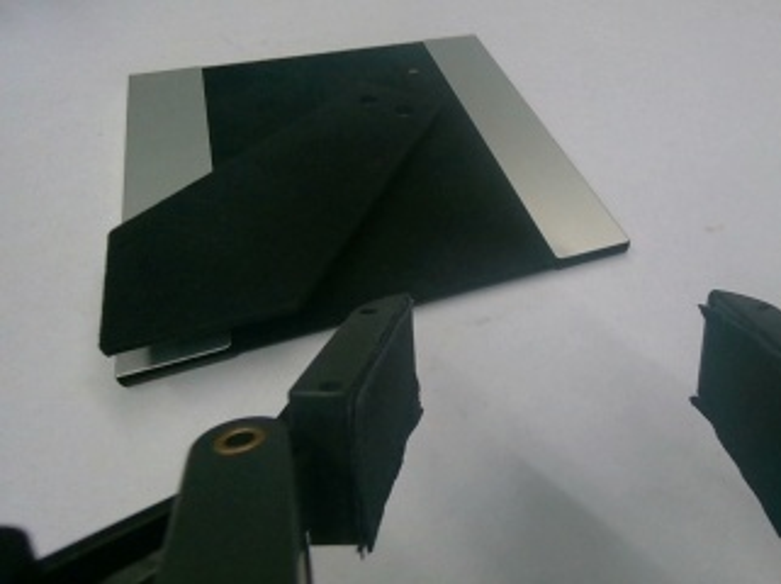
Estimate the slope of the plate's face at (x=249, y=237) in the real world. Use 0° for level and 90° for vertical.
3 degrees
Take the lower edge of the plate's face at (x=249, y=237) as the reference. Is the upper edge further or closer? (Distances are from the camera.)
further
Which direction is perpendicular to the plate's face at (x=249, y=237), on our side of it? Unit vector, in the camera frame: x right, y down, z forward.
(-0.05, -0.65, -0.76)
